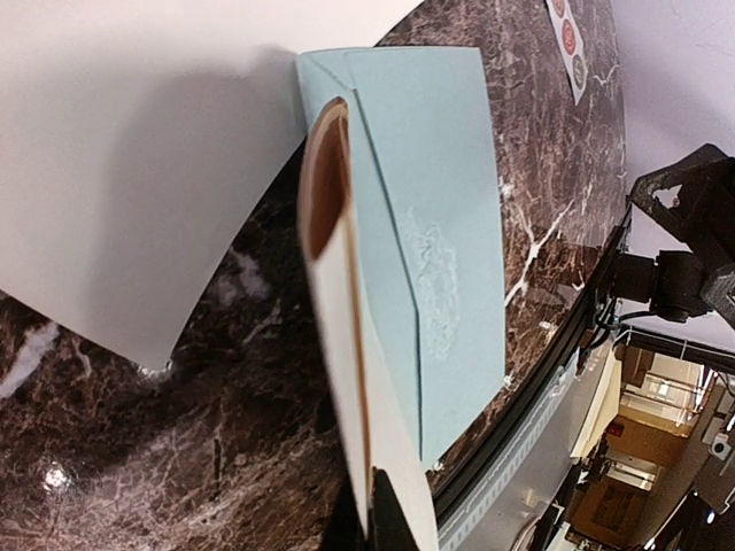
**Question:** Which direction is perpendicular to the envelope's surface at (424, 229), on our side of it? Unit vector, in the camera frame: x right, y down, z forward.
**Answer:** x=0.69, y=0.18, z=-0.70

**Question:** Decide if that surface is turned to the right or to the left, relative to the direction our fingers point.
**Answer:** Right

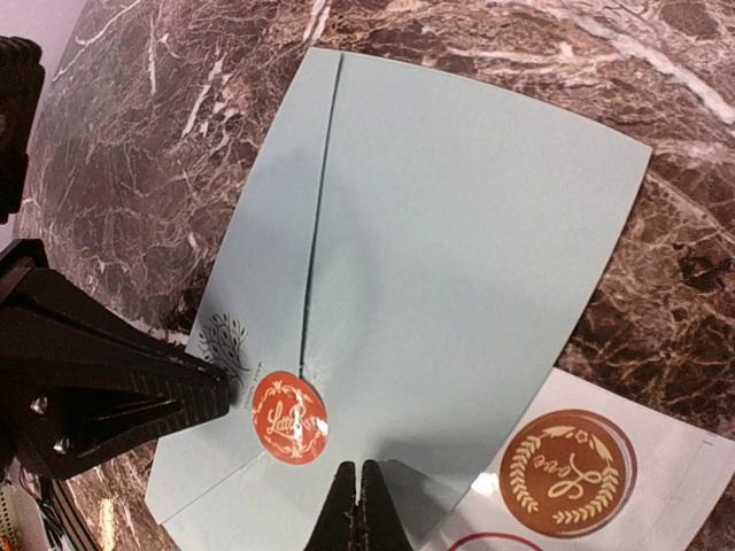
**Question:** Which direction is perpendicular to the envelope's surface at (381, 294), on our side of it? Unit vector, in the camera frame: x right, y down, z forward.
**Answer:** x=-0.47, y=-0.07, z=-0.88

